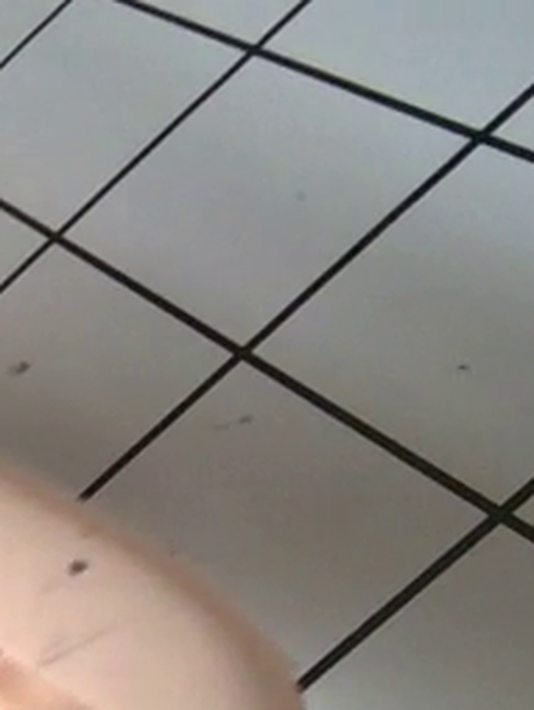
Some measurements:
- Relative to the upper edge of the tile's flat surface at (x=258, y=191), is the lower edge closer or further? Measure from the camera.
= Closer.
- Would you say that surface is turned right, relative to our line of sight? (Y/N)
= N
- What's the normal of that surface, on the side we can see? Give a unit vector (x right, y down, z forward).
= (-0.16, -0.60, -0.78)
